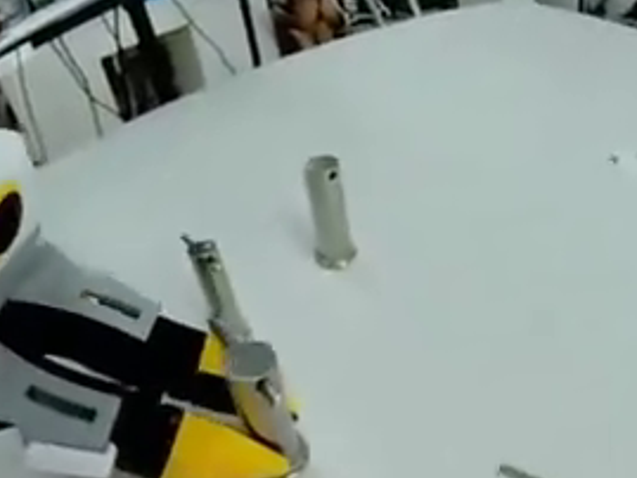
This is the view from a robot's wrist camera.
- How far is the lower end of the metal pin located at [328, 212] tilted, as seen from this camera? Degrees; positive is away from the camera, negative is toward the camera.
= 33
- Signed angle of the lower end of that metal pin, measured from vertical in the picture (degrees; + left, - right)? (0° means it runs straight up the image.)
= -9
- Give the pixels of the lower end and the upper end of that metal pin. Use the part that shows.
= [337, 269] and [319, 156]
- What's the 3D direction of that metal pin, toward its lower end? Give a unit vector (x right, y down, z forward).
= (0.14, 0.81, 0.57)
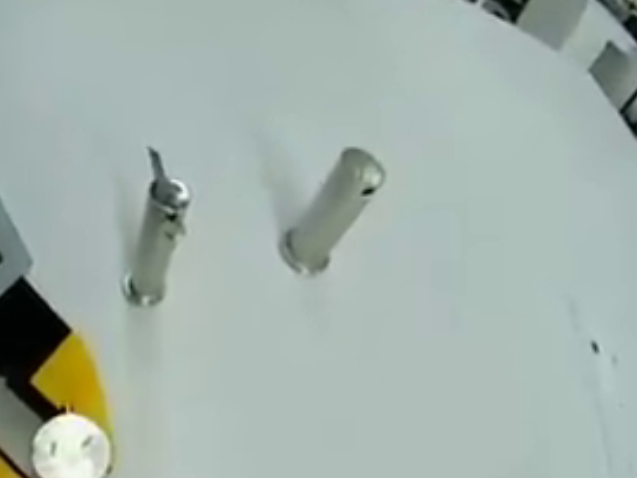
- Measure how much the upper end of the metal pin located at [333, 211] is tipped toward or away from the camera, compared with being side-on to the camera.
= 41° toward.
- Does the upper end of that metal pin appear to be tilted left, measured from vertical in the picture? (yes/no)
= No.
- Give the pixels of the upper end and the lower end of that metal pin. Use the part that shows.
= [372, 156] and [291, 266]
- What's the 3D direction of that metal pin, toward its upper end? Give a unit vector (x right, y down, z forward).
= (0.46, -0.56, -0.69)
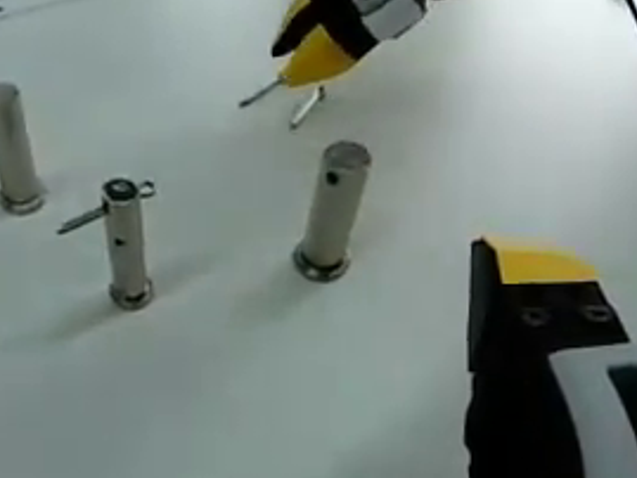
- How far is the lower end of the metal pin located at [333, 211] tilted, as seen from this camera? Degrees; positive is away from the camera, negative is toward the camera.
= 45
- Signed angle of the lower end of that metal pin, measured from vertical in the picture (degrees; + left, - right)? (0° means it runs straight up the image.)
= 14
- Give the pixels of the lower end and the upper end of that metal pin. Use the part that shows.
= [314, 280] and [350, 141]
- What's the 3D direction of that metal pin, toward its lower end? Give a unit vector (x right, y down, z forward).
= (-0.15, 0.66, 0.74)
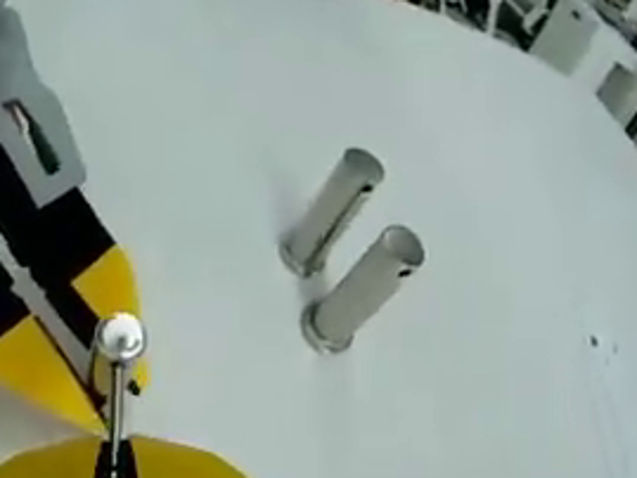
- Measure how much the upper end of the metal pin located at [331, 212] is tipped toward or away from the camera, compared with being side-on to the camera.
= 39° toward.
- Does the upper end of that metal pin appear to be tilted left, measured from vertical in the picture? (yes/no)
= No.
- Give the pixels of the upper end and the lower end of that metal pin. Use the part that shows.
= [369, 154] and [290, 269]
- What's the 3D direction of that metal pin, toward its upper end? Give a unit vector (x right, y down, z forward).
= (0.45, -0.60, -0.66)
